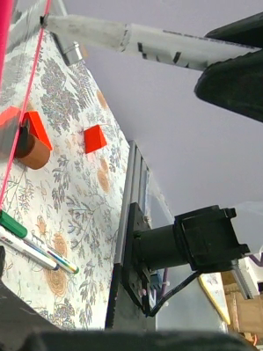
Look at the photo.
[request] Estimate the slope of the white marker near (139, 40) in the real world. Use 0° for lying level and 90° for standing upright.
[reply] 43 degrees
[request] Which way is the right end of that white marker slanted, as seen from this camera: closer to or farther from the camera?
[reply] Farther
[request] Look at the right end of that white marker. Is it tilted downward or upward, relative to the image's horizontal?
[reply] Down
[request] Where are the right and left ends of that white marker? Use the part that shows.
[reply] (250, 64) and (42, 19)
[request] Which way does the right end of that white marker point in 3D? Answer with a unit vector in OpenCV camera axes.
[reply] x=0.92, y=0.26, z=0.28
